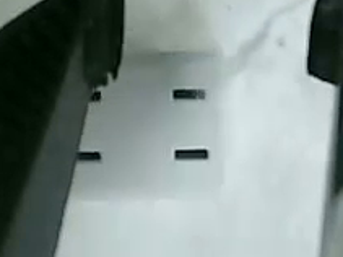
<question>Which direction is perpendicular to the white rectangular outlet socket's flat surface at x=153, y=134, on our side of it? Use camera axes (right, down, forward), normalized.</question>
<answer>[-0.03, 0.11, -0.99]</answer>
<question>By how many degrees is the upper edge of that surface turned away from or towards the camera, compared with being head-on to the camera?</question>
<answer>Towards by 6 deg</answer>
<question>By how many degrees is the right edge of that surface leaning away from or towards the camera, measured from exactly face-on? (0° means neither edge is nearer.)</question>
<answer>Towards by 3 deg</answer>
